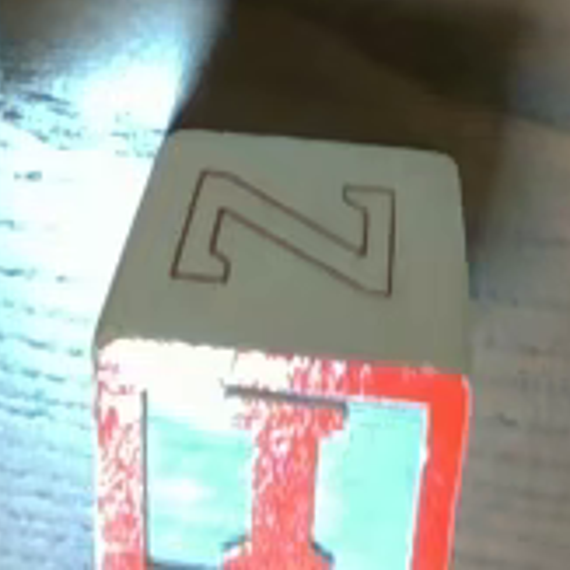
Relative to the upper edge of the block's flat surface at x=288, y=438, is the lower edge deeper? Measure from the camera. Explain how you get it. Normal (right, down, forward): [-0.08, 0.61, -0.79]
Result: yes
